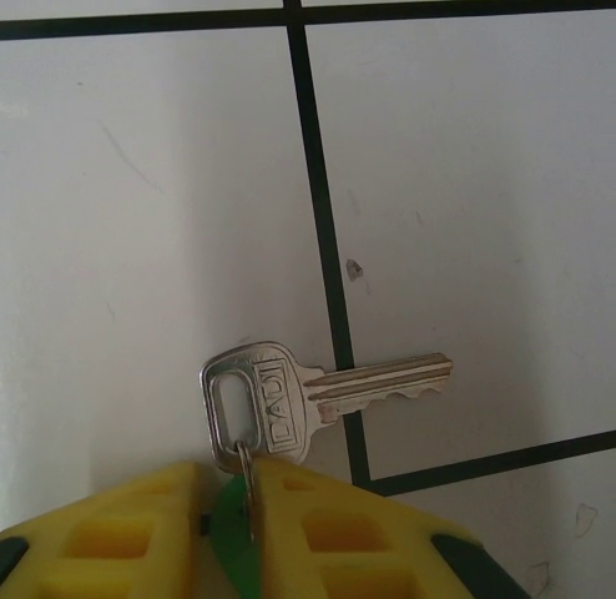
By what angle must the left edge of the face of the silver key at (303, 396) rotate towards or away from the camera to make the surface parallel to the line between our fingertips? Turn it away from the camera by 8 degrees.
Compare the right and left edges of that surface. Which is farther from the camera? The right edge.
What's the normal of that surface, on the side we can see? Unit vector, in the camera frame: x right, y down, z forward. (0.31, -0.05, -0.95)
